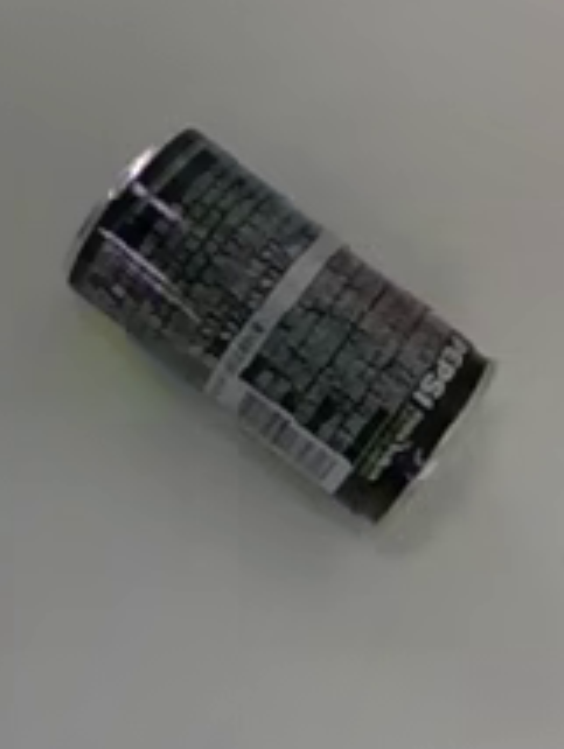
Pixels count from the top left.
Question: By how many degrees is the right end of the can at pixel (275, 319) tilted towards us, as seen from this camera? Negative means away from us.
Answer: 7

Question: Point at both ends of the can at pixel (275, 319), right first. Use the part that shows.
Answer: (436, 460) and (118, 180)

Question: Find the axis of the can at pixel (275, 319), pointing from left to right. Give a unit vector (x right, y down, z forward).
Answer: (0.75, 0.65, -0.09)

